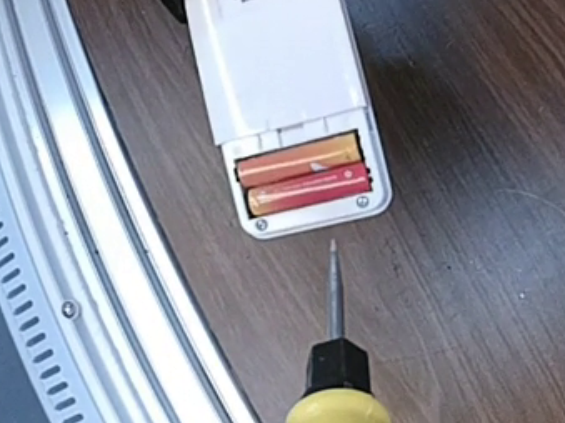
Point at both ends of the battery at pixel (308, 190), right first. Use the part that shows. (369, 175) and (247, 205)
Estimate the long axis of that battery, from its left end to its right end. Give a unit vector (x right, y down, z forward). x=0.93, y=-0.23, z=-0.28
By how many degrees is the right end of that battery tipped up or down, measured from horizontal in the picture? up by 14 deg
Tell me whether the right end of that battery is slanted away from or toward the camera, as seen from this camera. toward the camera
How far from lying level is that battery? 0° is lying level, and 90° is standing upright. 4 deg
